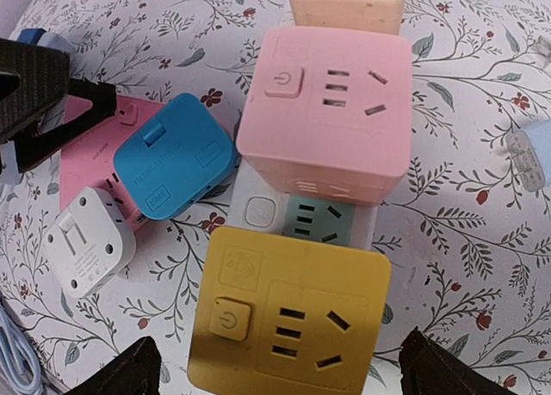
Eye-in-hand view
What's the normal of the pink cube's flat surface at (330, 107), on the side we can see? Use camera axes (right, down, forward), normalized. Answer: (-0.18, -0.20, -0.96)
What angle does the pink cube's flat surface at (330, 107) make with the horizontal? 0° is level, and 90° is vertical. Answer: 1 degree
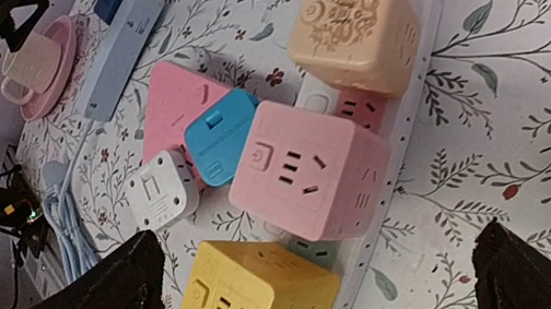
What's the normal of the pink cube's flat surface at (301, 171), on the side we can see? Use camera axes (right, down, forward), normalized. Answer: (-0.54, -0.16, -0.83)
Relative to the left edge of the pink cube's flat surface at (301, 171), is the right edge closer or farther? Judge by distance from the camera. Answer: Closer
